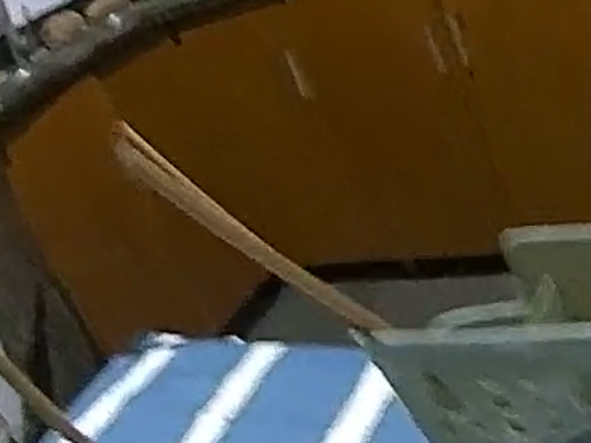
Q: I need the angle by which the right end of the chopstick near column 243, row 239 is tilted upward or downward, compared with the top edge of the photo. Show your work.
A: Ends: right column 385, row 334; left column 111, row 134
Result: Down by 36 degrees
